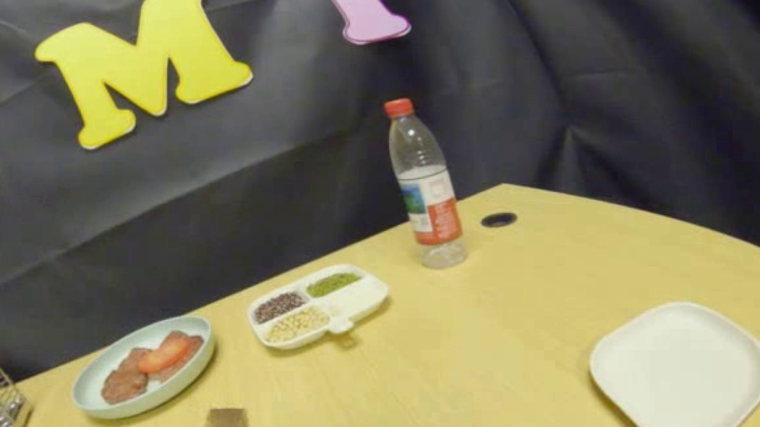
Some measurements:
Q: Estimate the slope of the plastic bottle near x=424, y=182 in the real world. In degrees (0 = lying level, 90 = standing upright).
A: 83°
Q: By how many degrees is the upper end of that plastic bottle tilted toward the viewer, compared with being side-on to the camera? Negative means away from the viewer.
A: 5
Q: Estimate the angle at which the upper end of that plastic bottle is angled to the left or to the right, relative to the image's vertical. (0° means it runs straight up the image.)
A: 17° left
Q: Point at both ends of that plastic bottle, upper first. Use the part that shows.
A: x=395, y=99 and x=446, y=266
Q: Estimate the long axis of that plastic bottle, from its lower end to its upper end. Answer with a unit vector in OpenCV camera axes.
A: x=-0.24, y=-0.96, z=-0.14
